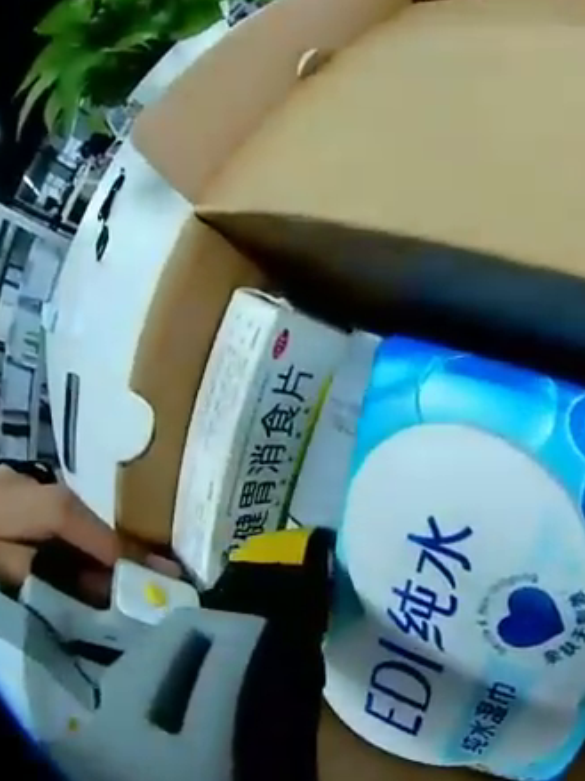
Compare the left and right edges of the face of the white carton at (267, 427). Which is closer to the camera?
Left.

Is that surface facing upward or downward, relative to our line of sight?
Down.

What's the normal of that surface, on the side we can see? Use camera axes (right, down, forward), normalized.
(0.59, 0.39, -0.71)

